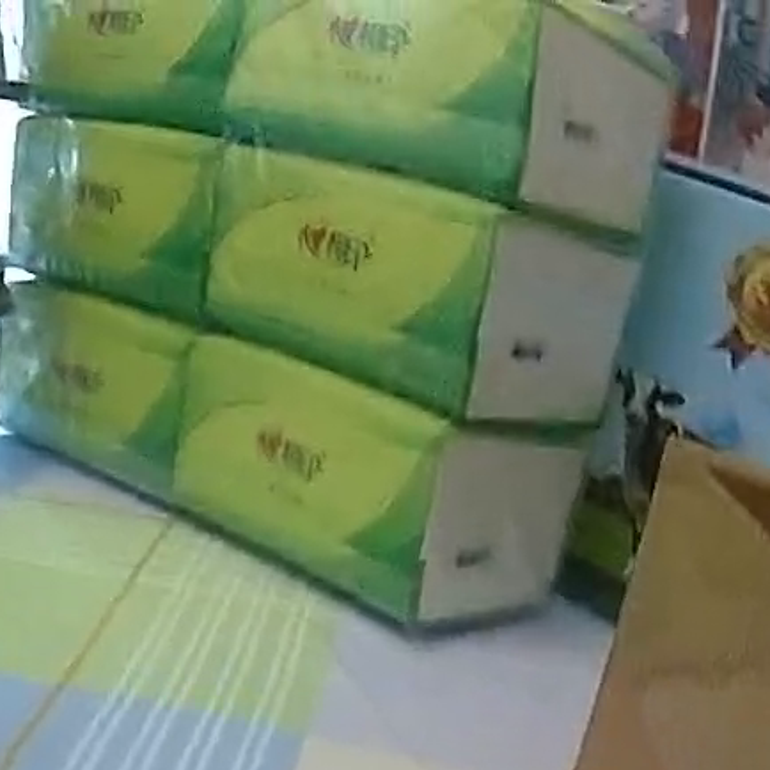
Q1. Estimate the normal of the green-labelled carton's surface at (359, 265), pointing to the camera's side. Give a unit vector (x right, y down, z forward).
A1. x=-0.64, y=0.00, z=-0.77

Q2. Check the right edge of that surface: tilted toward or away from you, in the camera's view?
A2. Toward

